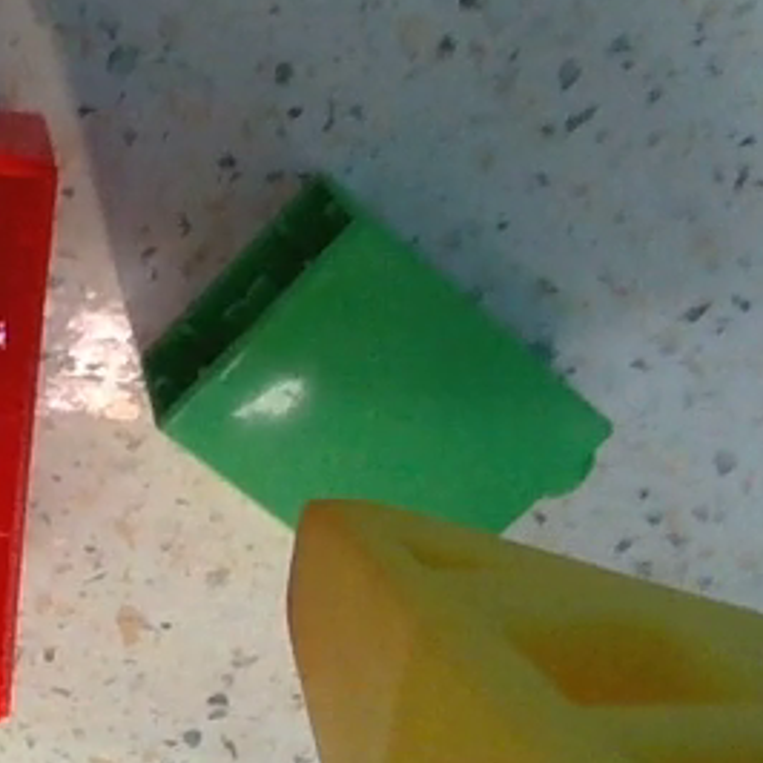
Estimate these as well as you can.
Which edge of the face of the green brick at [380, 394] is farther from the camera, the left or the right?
the right edge
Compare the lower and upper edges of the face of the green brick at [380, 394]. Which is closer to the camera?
the upper edge
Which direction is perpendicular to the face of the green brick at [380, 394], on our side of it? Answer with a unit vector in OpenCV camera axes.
(0.30, 0.45, -0.84)
